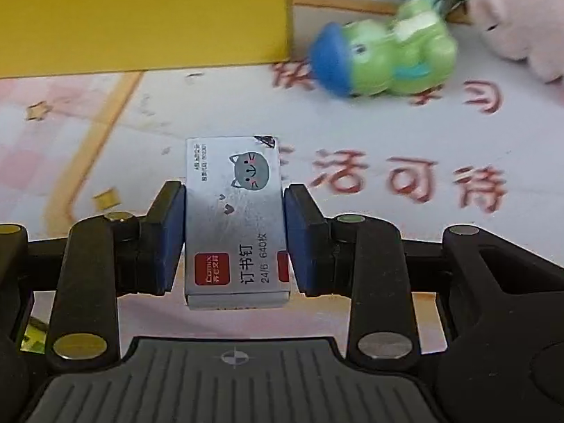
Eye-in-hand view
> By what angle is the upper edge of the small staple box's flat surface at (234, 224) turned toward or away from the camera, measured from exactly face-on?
away from the camera by 27°
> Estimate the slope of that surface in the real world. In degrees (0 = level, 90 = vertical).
6°
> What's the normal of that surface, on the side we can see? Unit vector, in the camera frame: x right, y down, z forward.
(0.08, -0.47, -0.88)
